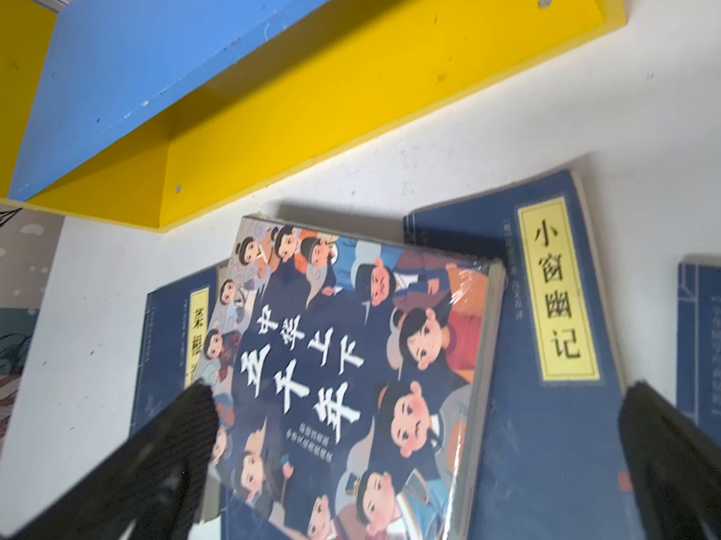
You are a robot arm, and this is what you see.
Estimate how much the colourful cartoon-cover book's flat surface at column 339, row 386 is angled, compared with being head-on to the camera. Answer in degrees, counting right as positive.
-40
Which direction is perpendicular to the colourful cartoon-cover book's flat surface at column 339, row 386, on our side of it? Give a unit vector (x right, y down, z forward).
(-0.61, -0.13, -0.78)
